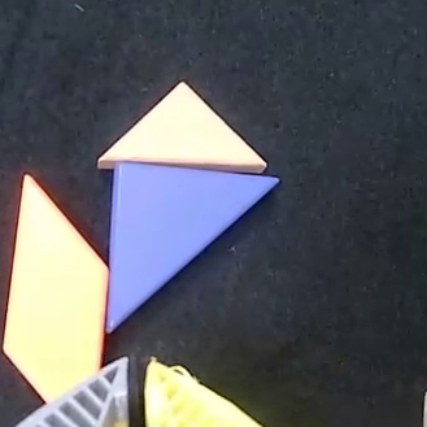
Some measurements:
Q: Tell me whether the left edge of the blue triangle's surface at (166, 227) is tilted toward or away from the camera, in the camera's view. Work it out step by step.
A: Normal (right, down, forward): [0.23, -0.26, -0.94]
Result: toward
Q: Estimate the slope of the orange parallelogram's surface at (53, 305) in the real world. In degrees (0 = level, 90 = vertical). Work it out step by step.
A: Normal (right, down, forward): [0.02, -0.18, -0.98]
Up: [0.21, -0.26, -0.94]
Result: 13°
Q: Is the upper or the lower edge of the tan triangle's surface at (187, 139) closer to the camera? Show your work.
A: Normal (right, down, forward): [0.18, -0.24, -0.95]
Result: lower
